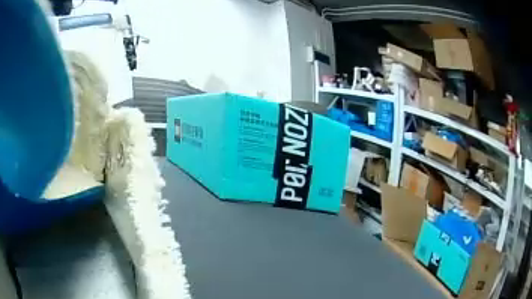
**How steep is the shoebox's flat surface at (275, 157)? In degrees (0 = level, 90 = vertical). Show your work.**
Normal (right, down, forward): x=0.48, y=0.15, z=-0.86
Up: x=0.14, y=-0.99, z=-0.06
Result: 88 degrees

